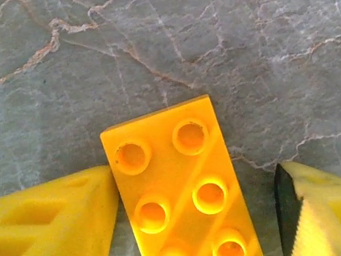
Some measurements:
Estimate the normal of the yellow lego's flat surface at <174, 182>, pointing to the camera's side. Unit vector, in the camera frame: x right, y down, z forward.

[-0.08, 0.21, -0.97]

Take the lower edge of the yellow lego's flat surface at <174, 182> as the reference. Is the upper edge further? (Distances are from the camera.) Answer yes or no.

No

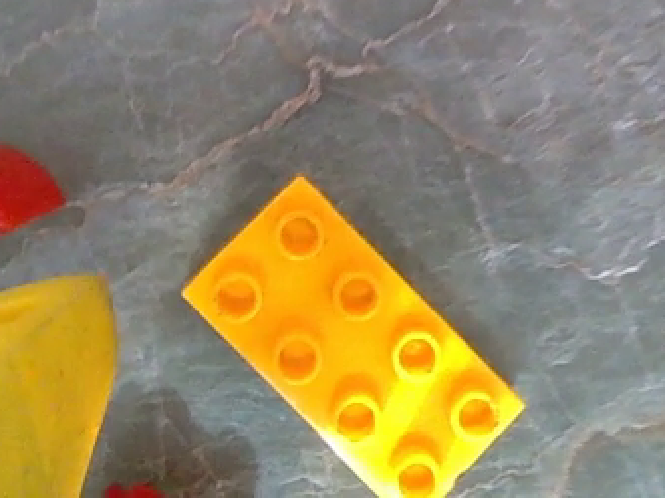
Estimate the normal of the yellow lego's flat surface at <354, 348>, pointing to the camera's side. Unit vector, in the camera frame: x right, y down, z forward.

[0.09, 0.15, -0.98]

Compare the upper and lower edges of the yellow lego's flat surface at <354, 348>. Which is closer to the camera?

Upper

